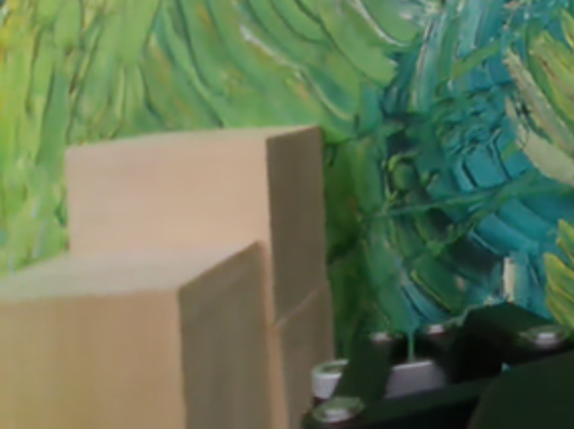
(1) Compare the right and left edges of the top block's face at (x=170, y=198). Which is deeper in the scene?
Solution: Left
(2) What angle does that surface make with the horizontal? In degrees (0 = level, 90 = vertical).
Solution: 5 deg
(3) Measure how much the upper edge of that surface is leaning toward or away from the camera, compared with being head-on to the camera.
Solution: 4 deg toward
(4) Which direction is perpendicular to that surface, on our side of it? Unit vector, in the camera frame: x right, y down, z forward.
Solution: x=-0.29, y=0.08, z=-0.95
